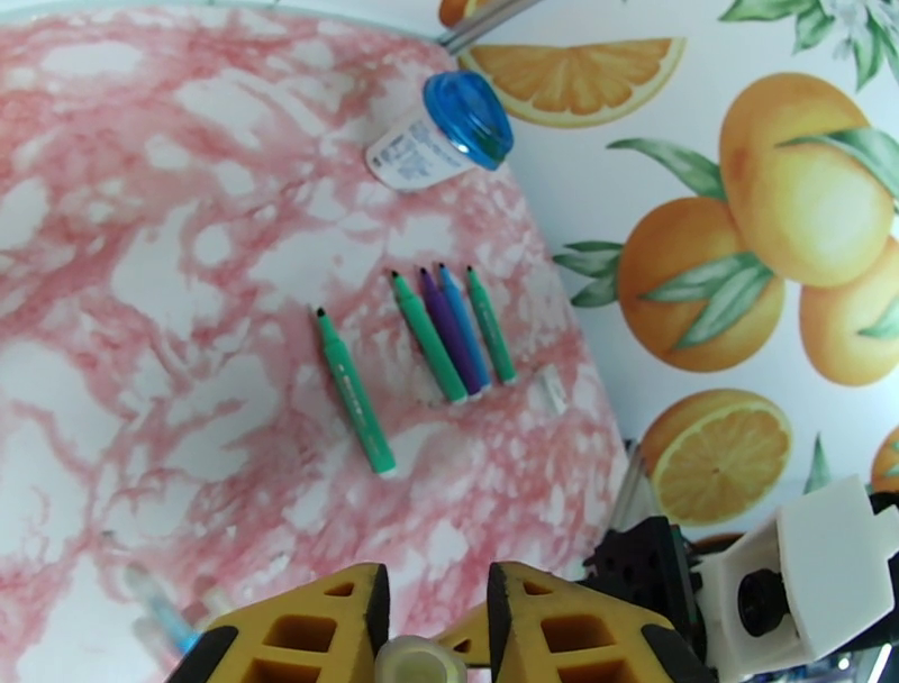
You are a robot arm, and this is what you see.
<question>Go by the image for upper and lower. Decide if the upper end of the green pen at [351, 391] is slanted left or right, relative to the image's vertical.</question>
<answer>Left.</answer>
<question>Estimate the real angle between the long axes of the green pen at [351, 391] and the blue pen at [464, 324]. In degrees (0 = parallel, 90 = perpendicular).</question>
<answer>3 degrees.</answer>
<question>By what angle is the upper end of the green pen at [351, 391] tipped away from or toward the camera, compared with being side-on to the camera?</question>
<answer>Toward by 5 degrees.</answer>
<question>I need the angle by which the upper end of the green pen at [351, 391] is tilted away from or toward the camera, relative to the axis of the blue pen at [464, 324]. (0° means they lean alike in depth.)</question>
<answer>Toward by 3 degrees.</answer>
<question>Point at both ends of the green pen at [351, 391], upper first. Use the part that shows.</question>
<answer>[318, 308] and [387, 473]</answer>
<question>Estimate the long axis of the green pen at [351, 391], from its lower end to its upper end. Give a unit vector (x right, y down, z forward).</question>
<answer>[-0.37, -0.93, -0.06]</answer>
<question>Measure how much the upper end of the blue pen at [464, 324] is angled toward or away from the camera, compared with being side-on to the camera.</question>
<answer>Away by 1 degree.</answer>
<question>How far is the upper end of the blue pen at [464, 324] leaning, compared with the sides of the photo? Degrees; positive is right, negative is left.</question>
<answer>-21</answer>
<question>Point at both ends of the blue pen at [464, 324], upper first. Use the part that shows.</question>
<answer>[441, 263] and [488, 386]</answer>
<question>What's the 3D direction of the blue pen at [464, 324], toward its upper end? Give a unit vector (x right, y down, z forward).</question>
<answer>[-0.36, -0.93, 0.00]</answer>
